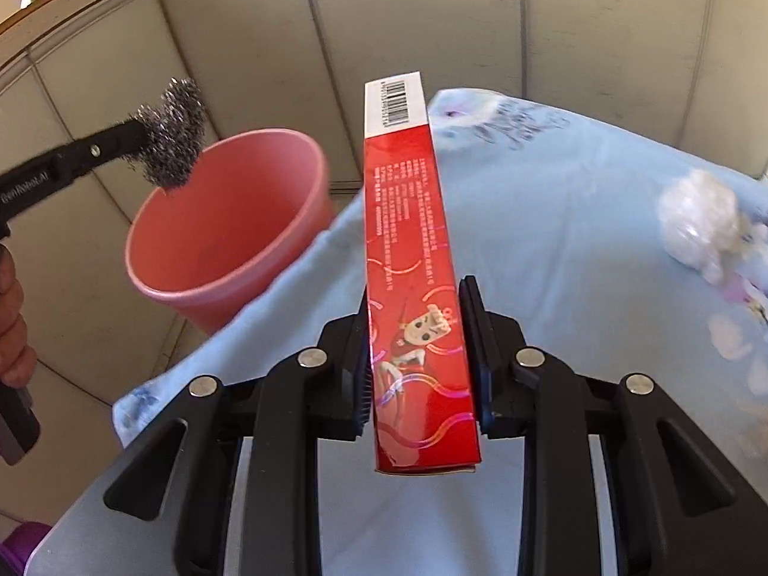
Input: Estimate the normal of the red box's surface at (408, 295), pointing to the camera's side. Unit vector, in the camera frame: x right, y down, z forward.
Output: (-0.26, -0.36, -0.90)
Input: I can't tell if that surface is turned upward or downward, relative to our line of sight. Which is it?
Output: Upward.
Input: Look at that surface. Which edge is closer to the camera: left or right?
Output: The right edge.
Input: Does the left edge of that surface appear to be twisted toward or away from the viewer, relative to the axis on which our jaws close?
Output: Away from the viewer.
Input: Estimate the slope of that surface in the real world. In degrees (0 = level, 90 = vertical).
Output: 10°.
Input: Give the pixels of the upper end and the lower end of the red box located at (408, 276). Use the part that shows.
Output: (392, 74) and (428, 474)
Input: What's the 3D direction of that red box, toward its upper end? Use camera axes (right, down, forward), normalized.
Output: (-0.05, -0.92, 0.38)
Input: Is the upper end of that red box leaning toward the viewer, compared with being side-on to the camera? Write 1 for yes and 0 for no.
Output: 0
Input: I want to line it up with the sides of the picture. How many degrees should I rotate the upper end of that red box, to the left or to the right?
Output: Turn it 5° to the right.
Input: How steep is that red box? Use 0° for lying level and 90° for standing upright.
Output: 10°.
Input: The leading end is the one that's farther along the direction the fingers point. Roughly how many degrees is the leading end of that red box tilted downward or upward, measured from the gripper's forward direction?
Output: 38° upward.
